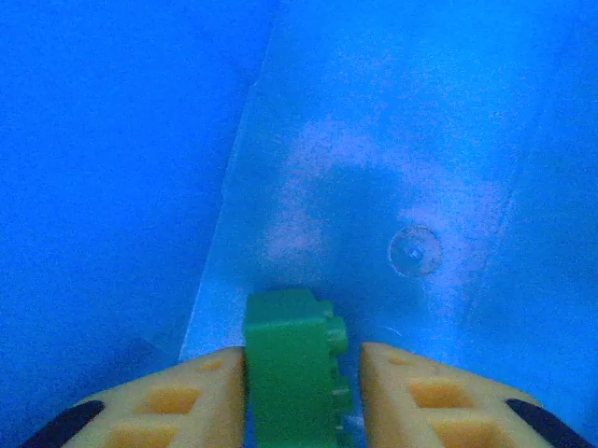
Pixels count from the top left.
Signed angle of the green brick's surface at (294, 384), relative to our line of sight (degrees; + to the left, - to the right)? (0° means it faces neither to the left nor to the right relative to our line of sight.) 0
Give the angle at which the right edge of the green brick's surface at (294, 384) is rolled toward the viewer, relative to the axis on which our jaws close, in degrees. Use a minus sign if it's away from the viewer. -1
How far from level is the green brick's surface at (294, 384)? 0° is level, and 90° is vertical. 8°
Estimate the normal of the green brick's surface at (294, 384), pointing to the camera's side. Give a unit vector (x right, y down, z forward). x=0.00, y=0.06, z=-1.00
